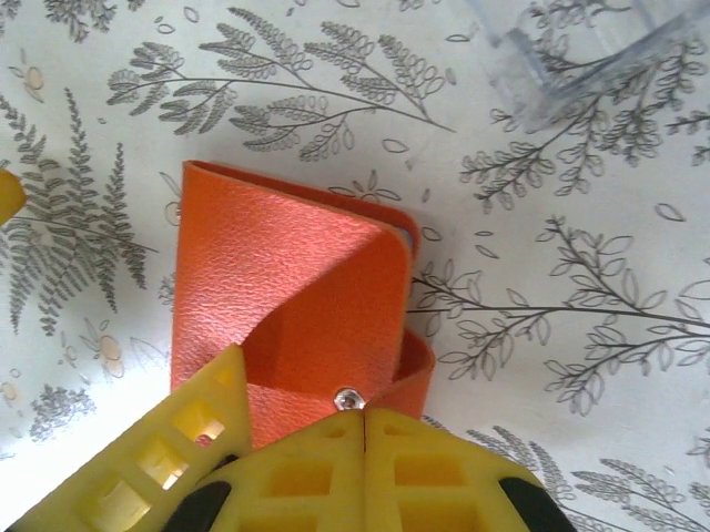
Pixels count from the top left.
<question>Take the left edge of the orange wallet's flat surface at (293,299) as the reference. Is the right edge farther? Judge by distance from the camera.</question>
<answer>no</answer>
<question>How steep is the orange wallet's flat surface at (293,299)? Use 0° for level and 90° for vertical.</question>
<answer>4°</answer>
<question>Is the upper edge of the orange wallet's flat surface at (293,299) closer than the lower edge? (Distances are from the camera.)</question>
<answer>yes</answer>
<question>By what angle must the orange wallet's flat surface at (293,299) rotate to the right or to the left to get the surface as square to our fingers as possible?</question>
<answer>turn it 26° right</answer>
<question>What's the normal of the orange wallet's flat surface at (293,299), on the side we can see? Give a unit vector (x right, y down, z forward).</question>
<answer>x=-0.44, y=0.23, z=-0.87</answer>
